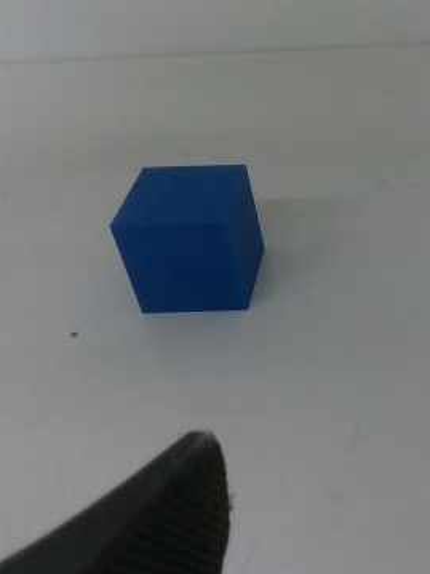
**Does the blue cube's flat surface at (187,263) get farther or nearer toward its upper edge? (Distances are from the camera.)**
Nearer.

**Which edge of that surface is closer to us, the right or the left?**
The right edge.

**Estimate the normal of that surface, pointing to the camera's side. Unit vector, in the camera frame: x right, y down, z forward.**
[-0.16, 0.67, -0.72]

